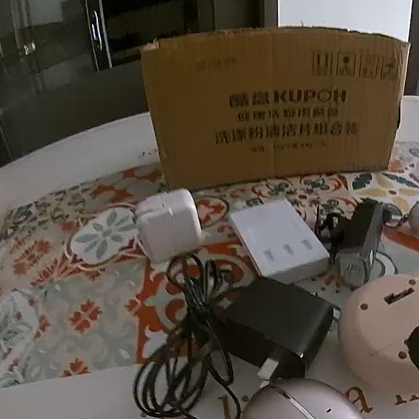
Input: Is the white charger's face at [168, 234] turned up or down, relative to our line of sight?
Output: down
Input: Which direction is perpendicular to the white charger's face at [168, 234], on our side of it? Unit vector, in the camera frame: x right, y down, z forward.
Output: (0.24, 0.51, -0.83)
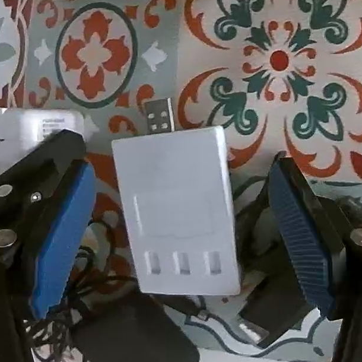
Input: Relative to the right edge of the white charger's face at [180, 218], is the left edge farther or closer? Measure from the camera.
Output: farther
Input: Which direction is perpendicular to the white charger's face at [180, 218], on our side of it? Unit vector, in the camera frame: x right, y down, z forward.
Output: (-0.33, 0.24, -0.91)
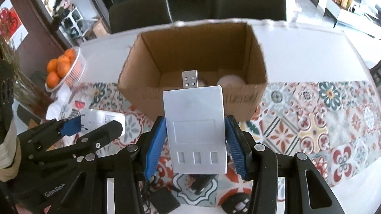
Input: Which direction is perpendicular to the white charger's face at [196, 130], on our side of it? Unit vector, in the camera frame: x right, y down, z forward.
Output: (-0.21, 0.12, -0.97)
